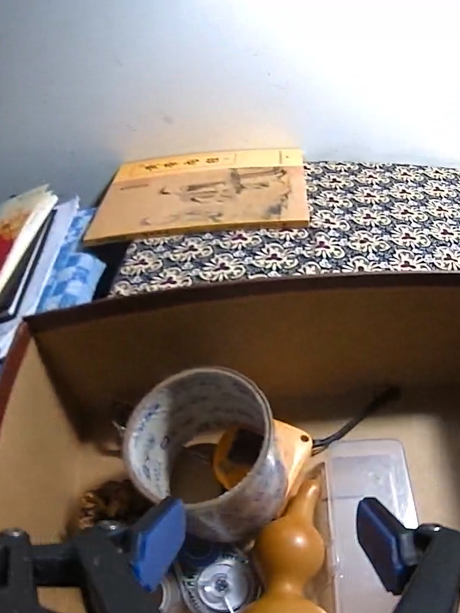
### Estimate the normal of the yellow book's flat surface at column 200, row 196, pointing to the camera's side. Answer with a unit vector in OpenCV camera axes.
x=-0.12, y=-0.68, z=-0.72

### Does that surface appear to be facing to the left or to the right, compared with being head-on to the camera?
left

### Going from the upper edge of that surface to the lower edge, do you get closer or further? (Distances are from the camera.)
closer

